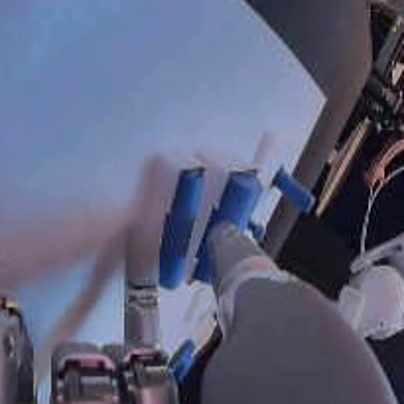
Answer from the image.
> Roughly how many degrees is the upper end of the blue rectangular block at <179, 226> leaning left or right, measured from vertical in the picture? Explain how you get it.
Ends: upper <195, 165>; lower <162, 287>
Result: right by 15 degrees
